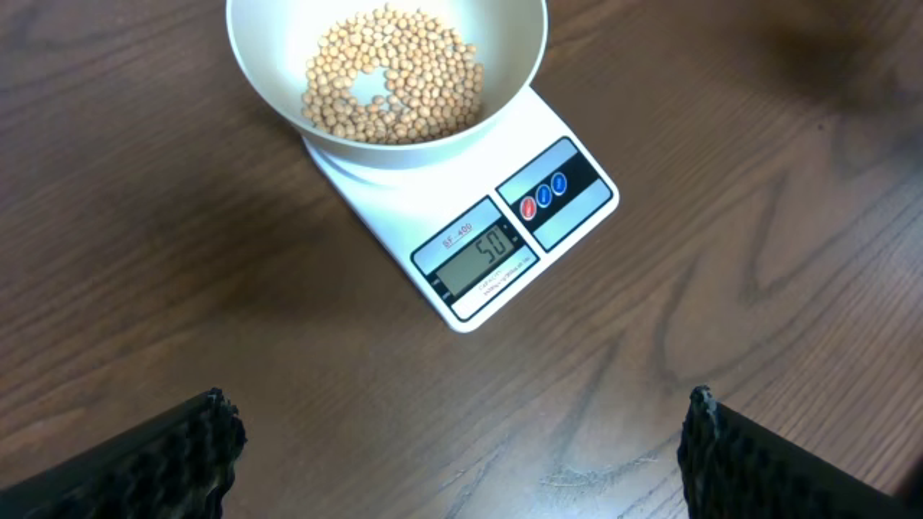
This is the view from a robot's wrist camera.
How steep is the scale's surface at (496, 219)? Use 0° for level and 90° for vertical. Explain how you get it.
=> Normal (right, down, forward): x=0.18, y=-0.17, z=-0.97
Up: x=0.10, y=-0.27, z=-0.96
Result: 7°
